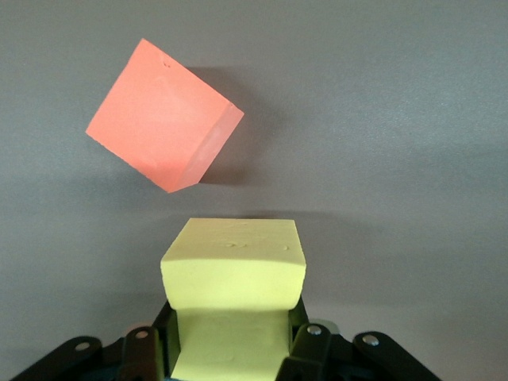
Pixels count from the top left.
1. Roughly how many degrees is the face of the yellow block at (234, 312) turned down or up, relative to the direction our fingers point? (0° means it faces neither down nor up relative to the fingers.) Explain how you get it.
Normal (right, down, forward): [-0.04, 0.19, -0.98]
Fingers: [0.00, -0.11, 0.99]
Result: down by 5 deg
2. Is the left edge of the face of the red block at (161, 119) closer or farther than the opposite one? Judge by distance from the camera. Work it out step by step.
Normal (right, down, forward): [-0.10, 0.12, -0.99]
Result: farther
